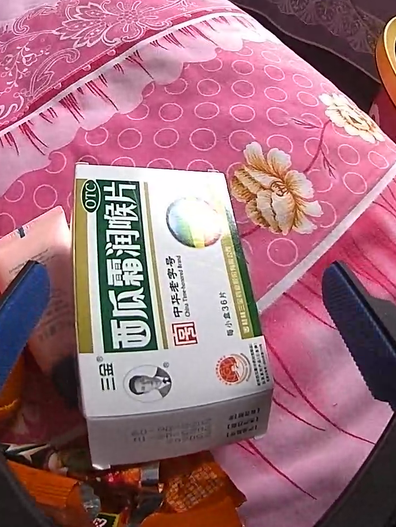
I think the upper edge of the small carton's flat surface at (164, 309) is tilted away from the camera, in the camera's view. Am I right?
yes
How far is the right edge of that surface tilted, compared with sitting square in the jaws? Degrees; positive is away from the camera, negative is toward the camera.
16
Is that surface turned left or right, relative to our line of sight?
right
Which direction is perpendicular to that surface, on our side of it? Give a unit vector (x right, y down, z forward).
x=0.31, y=-0.38, z=-0.87
